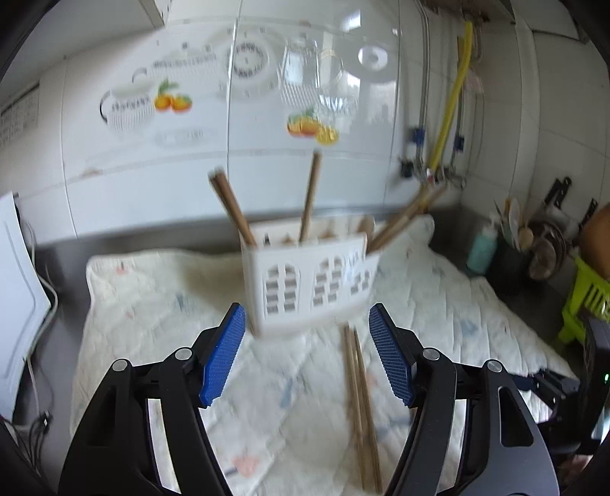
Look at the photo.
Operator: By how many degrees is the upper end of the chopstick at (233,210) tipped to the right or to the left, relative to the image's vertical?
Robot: To the left by 28°
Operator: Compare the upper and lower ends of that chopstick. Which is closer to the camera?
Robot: The upper end
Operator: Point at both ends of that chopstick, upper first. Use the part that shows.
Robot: (214,173) and (254,247)
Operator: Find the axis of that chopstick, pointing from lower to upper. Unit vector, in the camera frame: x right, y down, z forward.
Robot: x=-0.19, y=-0.60, z=-0.77
